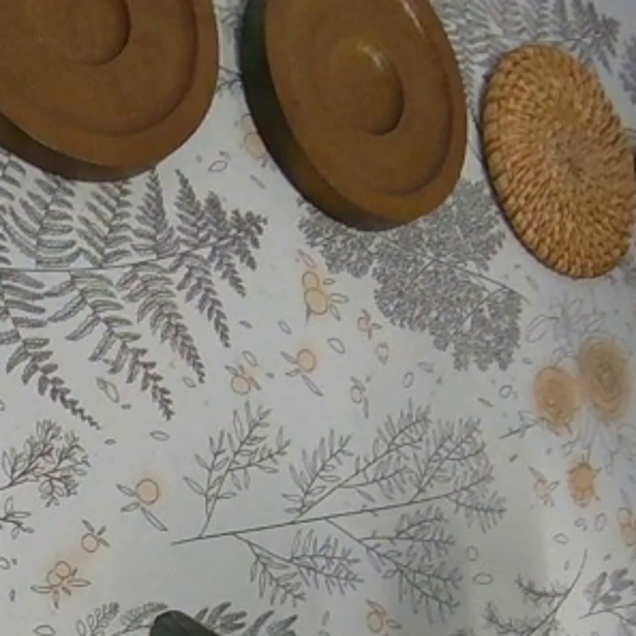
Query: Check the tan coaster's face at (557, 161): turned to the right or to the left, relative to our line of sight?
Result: To the right.
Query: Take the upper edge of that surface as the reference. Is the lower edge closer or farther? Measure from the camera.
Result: Closer.
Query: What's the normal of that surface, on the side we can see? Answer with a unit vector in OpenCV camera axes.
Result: [0.72, -0.29, -0.64]
